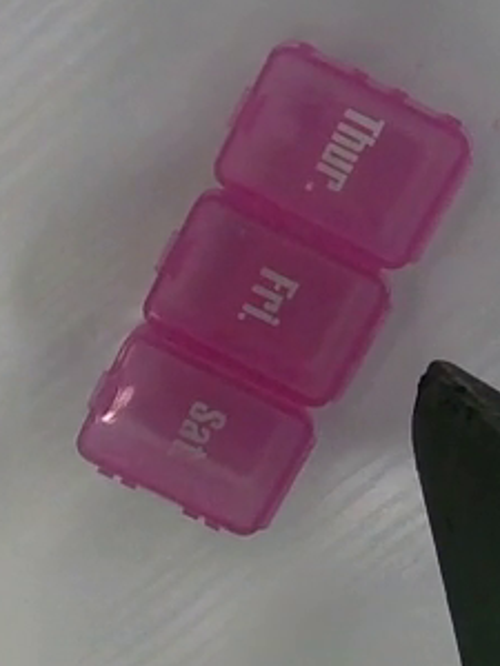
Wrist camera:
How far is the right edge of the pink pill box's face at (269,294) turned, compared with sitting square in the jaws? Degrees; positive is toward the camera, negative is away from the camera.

4

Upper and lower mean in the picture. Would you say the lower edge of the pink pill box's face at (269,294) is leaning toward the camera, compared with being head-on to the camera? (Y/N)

N

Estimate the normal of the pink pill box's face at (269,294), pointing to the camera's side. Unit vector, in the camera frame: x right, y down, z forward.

(-0.01, 0.22, -0.98)

